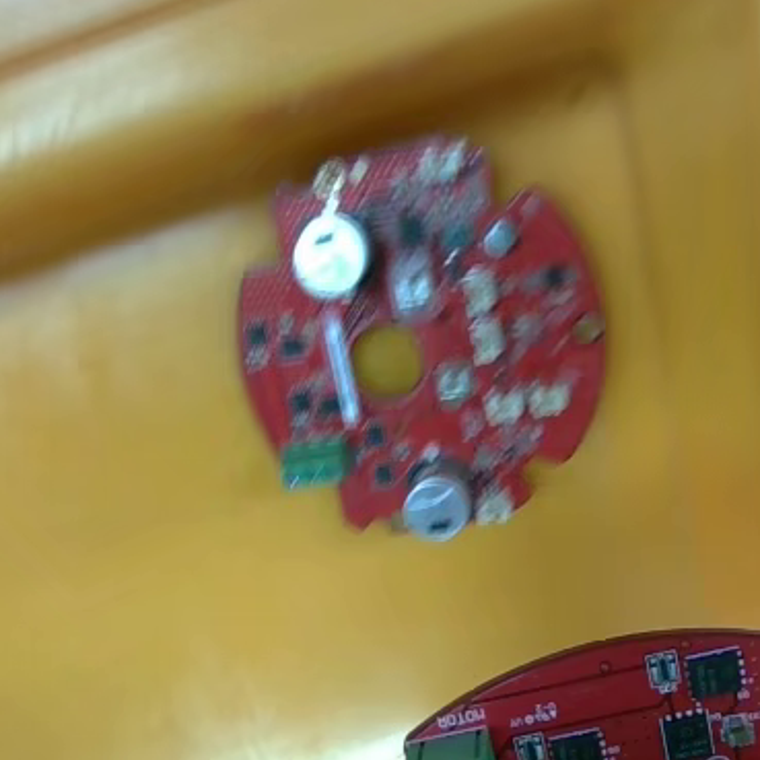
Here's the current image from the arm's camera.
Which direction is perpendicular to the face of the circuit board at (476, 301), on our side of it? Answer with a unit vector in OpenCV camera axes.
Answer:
(-0.09, 0.19, -0.98)
